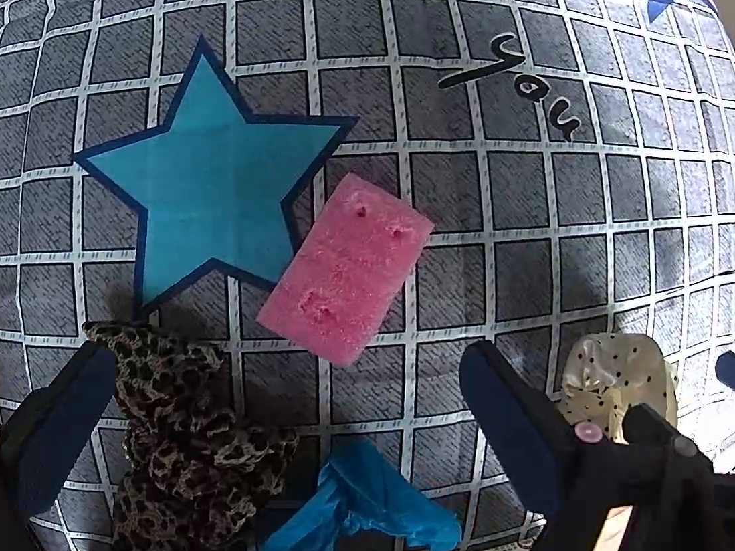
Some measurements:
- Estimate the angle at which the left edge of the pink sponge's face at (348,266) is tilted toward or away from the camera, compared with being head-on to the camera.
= 7° toward the camera.
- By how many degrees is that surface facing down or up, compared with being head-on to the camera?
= 2° down.
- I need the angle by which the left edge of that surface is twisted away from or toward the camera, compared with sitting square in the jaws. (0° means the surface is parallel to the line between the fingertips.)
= 2° away from the camera.
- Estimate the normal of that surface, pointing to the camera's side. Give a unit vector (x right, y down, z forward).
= (0.17, 0.06, -0.98)
